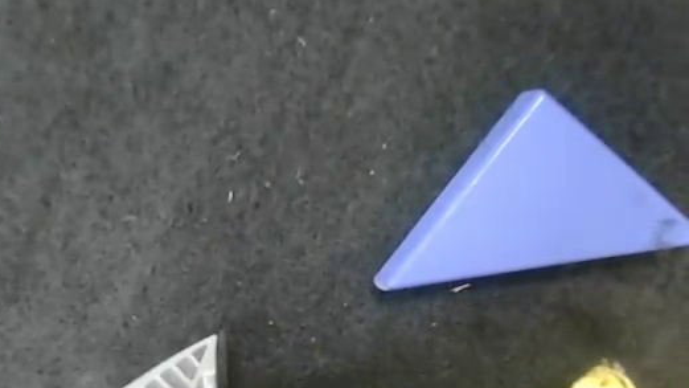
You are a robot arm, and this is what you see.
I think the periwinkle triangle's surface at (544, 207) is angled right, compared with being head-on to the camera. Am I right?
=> yes
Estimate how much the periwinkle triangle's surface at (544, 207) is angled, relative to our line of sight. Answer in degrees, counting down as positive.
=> 9
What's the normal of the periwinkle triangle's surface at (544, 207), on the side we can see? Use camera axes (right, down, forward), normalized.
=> x=0.23, y=0.10, z=-0.97
